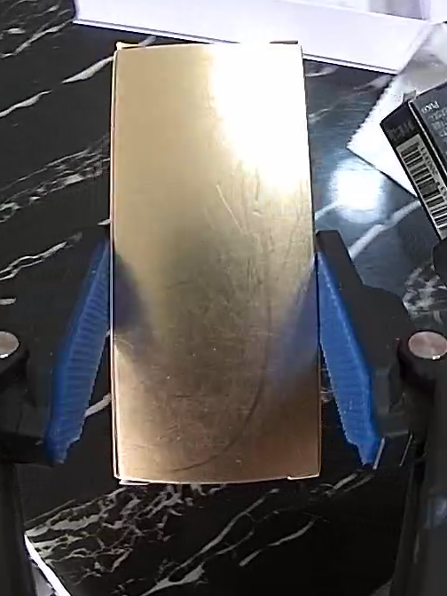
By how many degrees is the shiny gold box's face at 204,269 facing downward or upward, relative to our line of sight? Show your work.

Normal (right, down, forward): [0.04, 0.07, -1.00]
Result: 1° downward.

